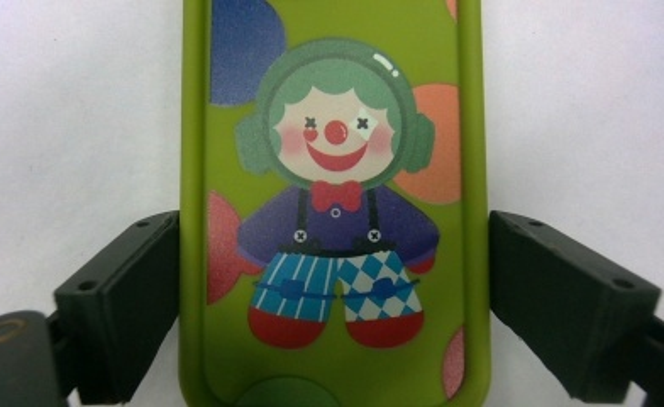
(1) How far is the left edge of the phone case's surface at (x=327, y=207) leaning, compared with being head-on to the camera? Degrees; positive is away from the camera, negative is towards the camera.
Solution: -5
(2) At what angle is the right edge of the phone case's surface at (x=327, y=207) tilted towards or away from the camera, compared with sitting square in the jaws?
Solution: 1 deg away from the camera.
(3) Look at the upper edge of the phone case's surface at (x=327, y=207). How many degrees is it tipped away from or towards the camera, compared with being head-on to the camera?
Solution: 1 deg away from the camera.
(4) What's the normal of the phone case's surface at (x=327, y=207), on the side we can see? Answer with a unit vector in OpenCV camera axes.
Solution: (0.10, -0.04, -0.99)
